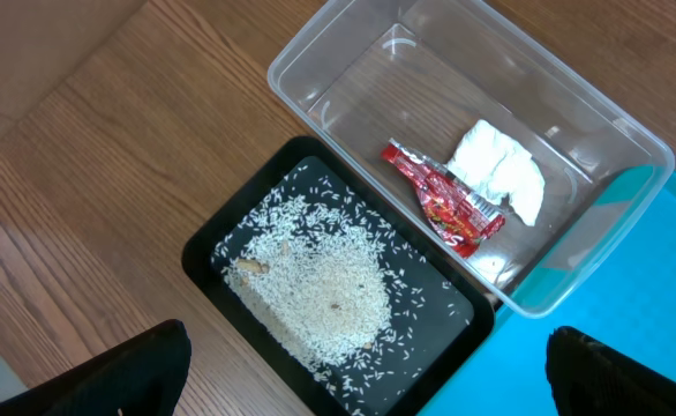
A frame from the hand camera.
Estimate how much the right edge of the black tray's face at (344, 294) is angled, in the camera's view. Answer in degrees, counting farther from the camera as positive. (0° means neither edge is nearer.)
-7
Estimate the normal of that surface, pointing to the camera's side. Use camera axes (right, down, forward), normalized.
(-0.14, -0.15, -0.98)
